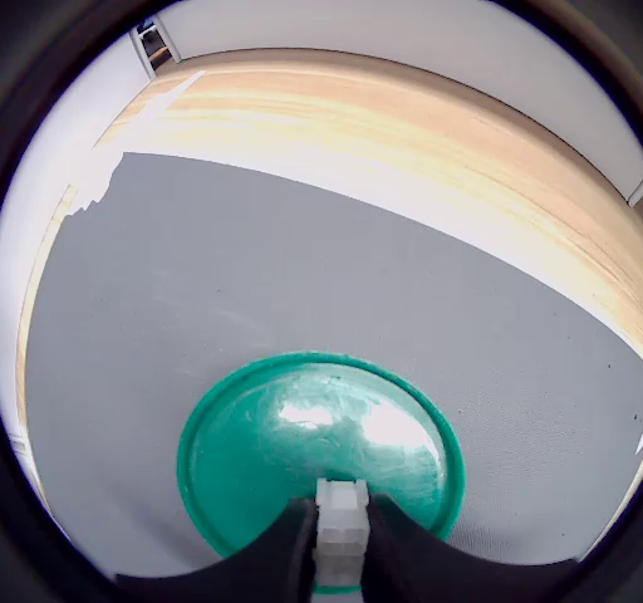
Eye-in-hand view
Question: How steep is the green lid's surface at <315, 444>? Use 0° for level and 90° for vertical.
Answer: 2 degrees

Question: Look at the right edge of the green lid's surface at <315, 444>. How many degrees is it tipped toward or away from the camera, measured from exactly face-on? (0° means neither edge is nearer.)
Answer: toward the camera by 7 degrees

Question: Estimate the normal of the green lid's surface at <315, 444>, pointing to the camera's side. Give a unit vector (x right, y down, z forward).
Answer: x=-0.10, y=-0.24, z=-0.96

